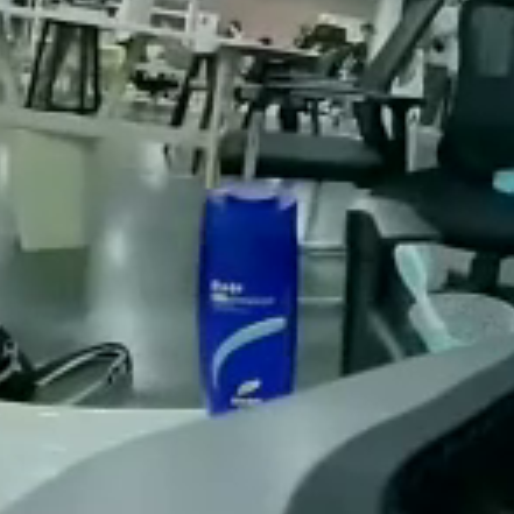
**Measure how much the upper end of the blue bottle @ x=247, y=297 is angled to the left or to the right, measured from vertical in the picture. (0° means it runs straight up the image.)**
0 degrees.

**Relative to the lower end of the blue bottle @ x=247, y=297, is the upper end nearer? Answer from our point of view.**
Yes.

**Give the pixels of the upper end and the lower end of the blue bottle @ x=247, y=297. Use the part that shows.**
x=251, y=185 and x=250, y=413

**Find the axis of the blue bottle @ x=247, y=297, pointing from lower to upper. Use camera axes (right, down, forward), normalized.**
(0.03, -0.95, -0.31)

